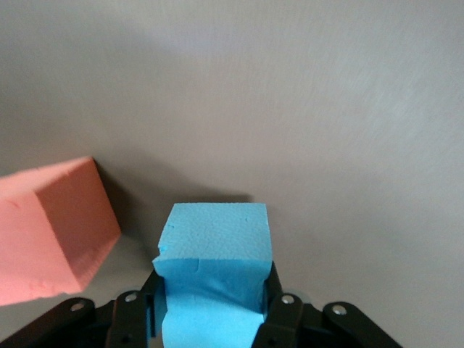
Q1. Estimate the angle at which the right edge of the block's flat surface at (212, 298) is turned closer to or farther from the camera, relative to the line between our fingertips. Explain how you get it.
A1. Normal (right, down, forward): [-0.04, 0.28, -0.96]
Line between the fingertips: [1.00, -0.02, -0.01]
Result: closer to the camera by 2°

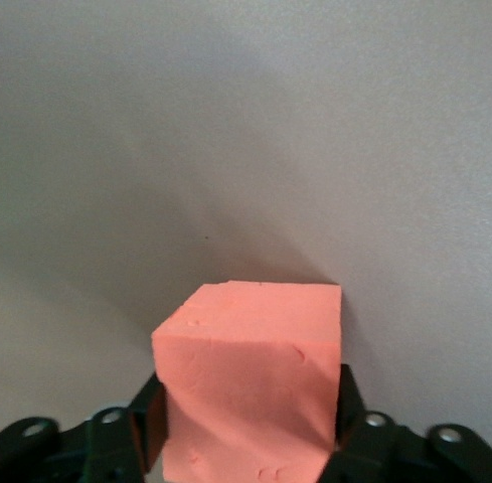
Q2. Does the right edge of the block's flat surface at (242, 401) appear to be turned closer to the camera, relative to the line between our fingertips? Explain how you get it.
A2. Normal (right, down, forward): [-0.24, 0.18, -0.95]
Line between the fingertips: [1.00, -0.02, -0.09]
Result: yes

